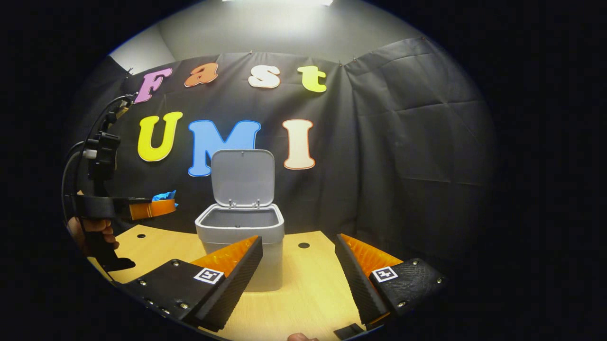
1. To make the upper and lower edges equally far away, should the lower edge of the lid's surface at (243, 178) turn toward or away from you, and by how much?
turn it 16 deg toward me
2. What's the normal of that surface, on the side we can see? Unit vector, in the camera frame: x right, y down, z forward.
x=0.35, y=0.22, z=-0.91
